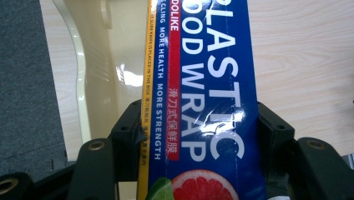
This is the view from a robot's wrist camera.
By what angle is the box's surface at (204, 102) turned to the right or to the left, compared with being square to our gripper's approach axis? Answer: 4 degrees right.
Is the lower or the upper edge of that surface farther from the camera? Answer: Upper.
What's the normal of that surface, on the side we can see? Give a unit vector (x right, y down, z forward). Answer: [0.06, -0.27, -0.96]
